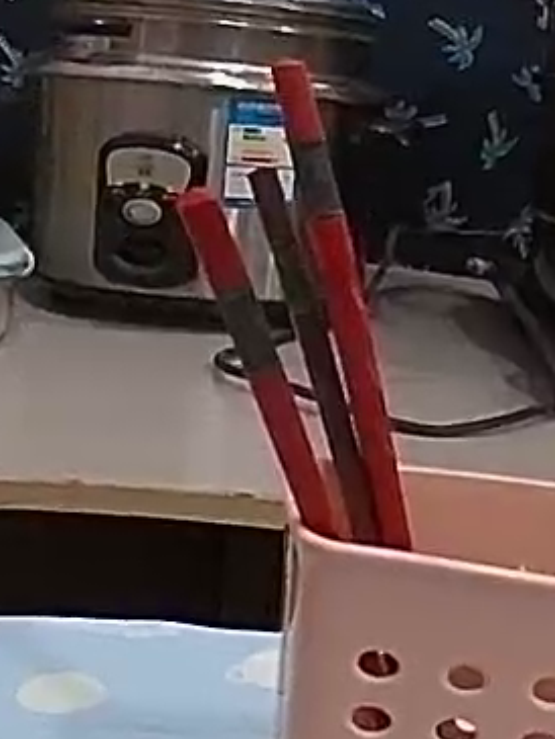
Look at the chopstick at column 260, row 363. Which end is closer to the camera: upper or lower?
Upper.
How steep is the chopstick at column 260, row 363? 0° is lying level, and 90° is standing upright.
64 degrees.
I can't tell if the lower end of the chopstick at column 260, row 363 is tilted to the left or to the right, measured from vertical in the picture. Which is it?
Right.
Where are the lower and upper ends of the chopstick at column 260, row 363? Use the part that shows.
column 325, row 541 and column 190, row 188
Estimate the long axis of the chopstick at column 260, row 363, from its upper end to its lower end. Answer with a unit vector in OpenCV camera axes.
[0.28, 0.82, 0.49]
